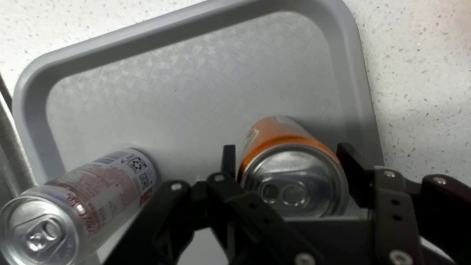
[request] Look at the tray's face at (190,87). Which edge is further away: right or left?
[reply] left
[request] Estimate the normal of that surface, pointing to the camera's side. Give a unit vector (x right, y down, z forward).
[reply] (-0.11, 0.19, -0.98)
